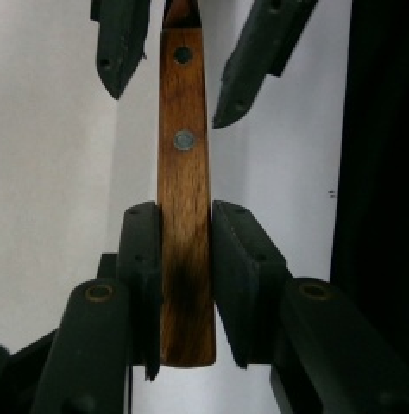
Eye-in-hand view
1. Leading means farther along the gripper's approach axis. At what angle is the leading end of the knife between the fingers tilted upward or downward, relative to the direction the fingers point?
60° up
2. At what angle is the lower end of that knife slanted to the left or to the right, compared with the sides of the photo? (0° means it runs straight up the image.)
1° right
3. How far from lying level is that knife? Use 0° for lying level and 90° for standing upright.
9°
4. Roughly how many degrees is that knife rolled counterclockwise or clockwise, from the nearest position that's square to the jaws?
1° CCW
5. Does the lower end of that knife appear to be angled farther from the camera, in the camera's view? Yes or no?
No
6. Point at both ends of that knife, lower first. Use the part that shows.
(x=188, y=366) and (x=179, y=0)
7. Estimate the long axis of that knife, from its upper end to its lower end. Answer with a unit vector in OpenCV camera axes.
[0.04, 0.98, -0.20]
